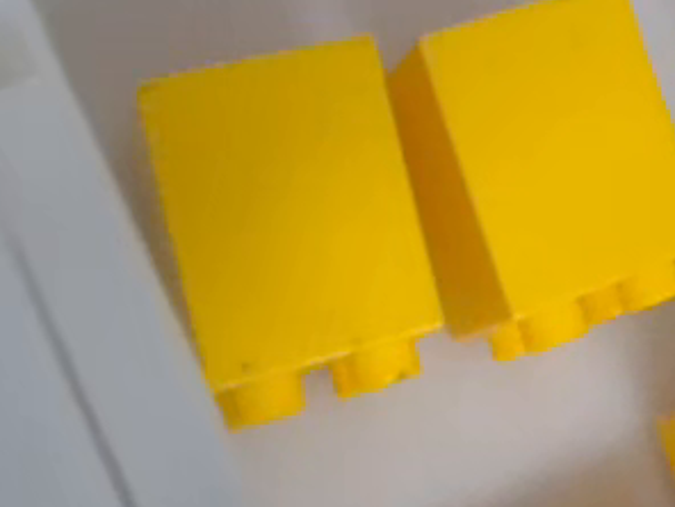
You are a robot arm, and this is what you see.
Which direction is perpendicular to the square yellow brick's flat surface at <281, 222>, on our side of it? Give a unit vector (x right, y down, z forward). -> x=0.16, y=-0.10, z=-0.98
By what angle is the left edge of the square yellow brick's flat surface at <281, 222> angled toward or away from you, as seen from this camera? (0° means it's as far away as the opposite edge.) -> toward by 7 deg
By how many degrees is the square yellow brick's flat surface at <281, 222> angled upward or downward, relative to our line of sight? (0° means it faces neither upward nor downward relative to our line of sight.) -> up by 7 deg
